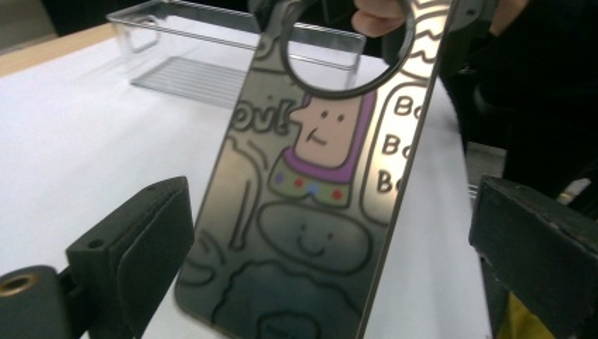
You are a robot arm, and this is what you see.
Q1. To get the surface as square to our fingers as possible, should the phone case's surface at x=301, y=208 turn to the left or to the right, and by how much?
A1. Turn it right by 21 degrees

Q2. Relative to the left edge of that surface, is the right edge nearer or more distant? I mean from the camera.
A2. Nearer

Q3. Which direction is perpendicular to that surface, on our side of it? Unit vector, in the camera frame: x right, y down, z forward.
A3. (-0.31, -0.19, -0.93)

